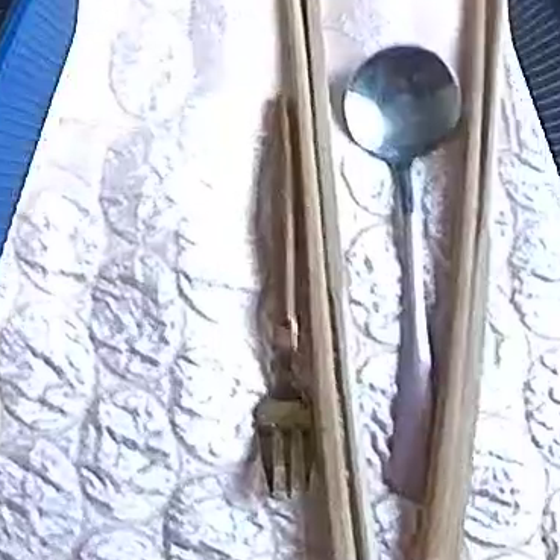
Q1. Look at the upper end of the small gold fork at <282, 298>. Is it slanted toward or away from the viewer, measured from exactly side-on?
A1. away

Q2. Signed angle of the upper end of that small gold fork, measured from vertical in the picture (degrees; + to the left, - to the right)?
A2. 1

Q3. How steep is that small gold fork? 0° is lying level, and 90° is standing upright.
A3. 2°

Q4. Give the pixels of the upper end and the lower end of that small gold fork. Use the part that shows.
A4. <278, 97> and <287, 495>

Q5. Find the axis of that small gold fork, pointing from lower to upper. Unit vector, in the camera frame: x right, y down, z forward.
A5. x=-0.02, y=-0.96, z=0.29

